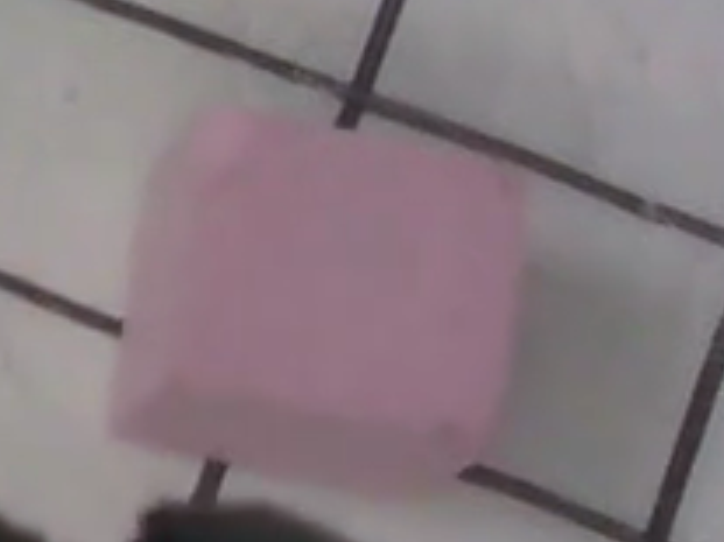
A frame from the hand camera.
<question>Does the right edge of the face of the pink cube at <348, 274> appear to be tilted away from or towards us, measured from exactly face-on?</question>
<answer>Away from us</answer>
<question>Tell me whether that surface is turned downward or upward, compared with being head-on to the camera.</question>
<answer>Upward</answer>
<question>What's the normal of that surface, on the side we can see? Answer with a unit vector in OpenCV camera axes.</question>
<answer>[0.23, -0.24, -0.94]</answer>
